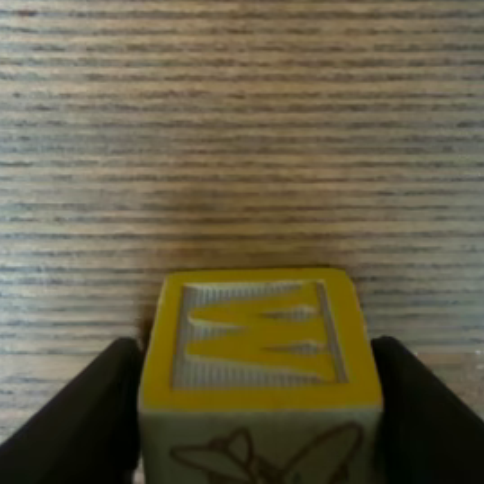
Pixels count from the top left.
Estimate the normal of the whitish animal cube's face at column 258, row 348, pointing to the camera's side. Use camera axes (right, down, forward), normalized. (-0.02, -0.79, -0.61)
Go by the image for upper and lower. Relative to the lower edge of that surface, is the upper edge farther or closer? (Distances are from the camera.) Farther.
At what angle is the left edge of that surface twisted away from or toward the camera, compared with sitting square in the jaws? 1 deg away.
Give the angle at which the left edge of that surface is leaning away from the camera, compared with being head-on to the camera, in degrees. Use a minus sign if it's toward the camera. 0
